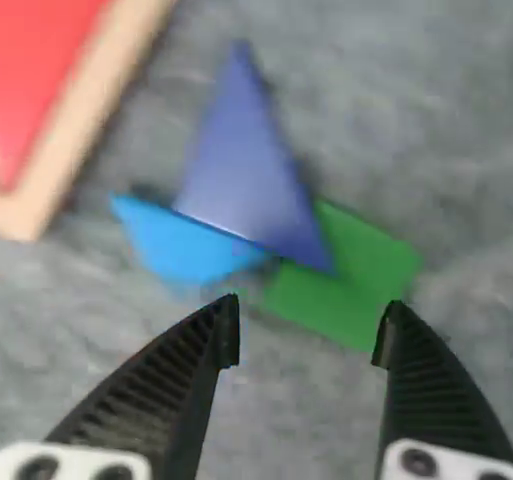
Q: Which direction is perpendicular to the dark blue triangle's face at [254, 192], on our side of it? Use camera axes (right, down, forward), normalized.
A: x=-0.02, y=0.27, z=-0.96
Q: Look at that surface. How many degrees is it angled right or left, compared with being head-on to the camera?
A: left by 1°
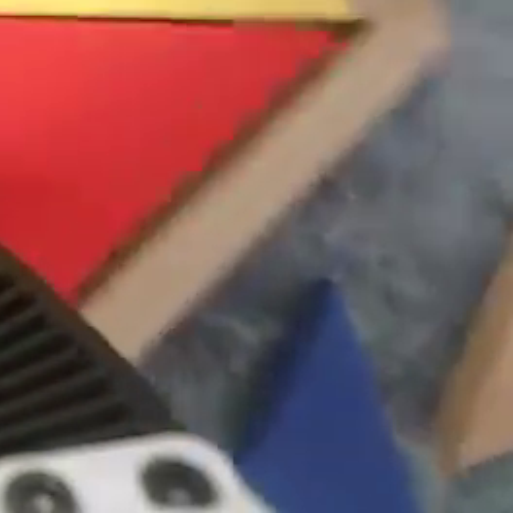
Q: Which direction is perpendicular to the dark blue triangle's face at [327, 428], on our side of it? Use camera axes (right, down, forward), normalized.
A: x=0.35, y=0.25, z=-0.90
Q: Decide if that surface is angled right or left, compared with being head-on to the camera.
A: right
